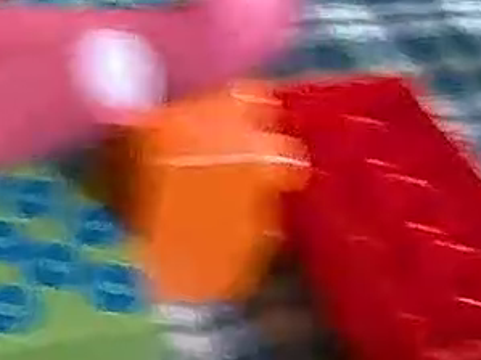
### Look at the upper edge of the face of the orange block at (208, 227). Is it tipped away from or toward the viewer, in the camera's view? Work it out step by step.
Normal (right, down, forward): [0.35, 0.59, -0.73]
Result: toward

